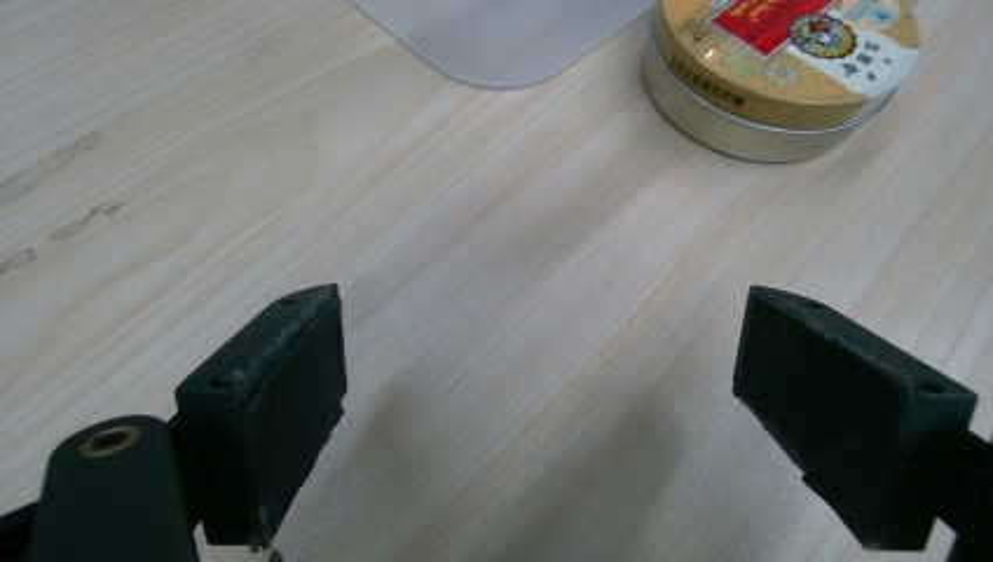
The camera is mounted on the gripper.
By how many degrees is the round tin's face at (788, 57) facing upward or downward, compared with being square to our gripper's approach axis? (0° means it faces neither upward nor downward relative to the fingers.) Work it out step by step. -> Normal (right, down, forward): (0.01, -0.43, -0.90)
Fingers: (0.00, -0.30, 0.95)
Result: up by 43 degrees
